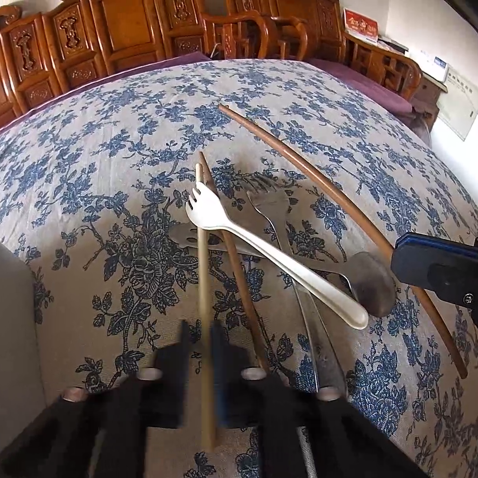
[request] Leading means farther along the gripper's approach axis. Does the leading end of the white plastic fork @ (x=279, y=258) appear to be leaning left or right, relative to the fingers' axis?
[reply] Left
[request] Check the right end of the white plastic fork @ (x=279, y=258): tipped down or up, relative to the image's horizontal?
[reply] Down
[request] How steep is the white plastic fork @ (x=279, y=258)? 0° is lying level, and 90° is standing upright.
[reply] 4 degrees
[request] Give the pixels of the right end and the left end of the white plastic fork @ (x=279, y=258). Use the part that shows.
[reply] (x=367, y=324) and (x=185, y=198)
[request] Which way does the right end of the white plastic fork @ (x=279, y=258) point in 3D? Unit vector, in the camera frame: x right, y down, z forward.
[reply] [0.82, 0.54, -0.21]
